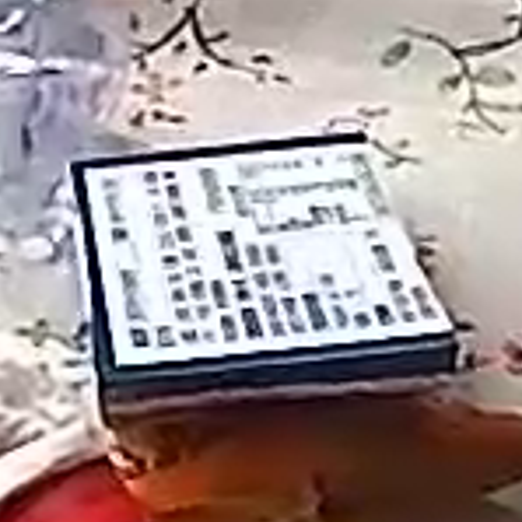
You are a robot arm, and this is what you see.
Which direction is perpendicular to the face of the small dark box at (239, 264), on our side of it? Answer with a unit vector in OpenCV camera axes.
[-0.04, -0.90, -0.43]
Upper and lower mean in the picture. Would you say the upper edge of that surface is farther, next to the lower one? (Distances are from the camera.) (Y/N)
Y
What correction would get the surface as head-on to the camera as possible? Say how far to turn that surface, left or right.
Turn it right by 6 deg.
